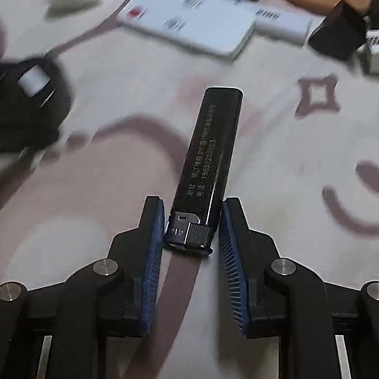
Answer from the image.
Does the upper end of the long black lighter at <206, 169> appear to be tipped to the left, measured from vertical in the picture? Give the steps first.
Ends: upper <226, 86>; lower <185, 253>
Result: no
